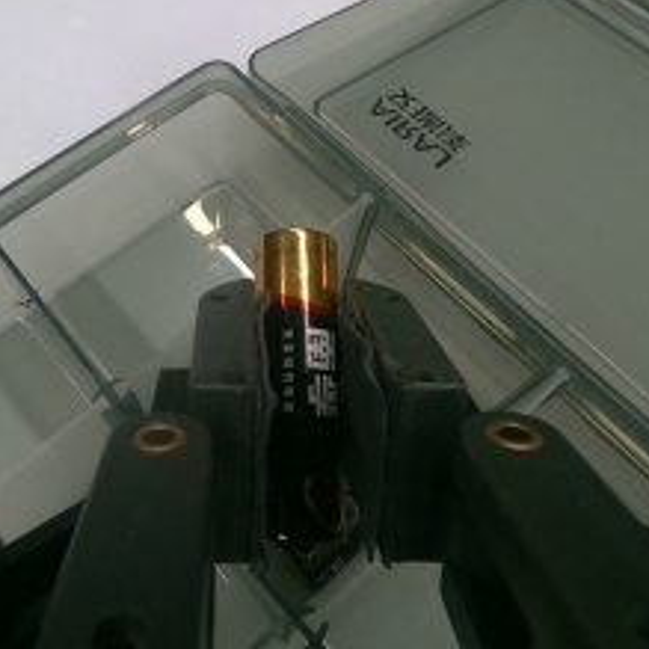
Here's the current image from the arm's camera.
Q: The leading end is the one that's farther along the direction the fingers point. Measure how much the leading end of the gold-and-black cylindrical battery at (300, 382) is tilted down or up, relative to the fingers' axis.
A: Up by 53°
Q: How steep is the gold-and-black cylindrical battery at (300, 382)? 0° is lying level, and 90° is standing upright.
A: 7°
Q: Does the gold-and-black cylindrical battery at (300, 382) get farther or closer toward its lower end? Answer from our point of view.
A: Closer
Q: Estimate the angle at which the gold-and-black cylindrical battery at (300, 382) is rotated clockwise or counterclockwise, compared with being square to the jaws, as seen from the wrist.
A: Counterclockwise by 3°
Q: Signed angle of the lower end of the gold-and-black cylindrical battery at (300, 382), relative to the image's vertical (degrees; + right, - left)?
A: 4
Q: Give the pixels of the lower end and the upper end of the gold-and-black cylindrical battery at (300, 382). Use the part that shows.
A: (311, 546) and (289, 229)
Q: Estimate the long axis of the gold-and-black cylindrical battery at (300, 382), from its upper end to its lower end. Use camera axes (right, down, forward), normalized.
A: x=0.08, y=0.96, z=-0.27
